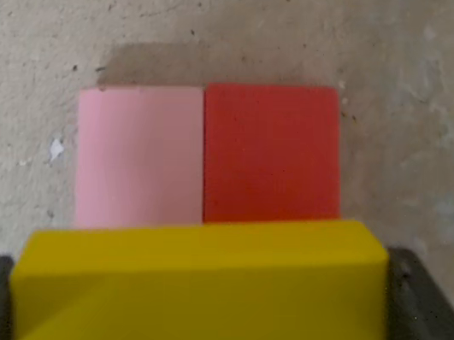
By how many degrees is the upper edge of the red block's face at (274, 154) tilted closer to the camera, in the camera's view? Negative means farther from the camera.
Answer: 7
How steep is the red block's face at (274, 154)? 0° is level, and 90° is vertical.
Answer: 2°.
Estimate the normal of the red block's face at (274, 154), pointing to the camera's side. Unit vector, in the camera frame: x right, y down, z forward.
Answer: x=-0.01, y=0.14, z=-0.99
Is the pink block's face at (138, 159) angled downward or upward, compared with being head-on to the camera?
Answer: Down.
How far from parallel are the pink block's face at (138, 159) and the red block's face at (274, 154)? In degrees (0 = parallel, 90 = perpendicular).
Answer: 2°.
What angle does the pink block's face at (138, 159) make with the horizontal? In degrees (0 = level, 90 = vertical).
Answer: 0°.
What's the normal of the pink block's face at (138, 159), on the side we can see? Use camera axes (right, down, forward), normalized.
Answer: x=-0.04, y=0.17, z=-0.99
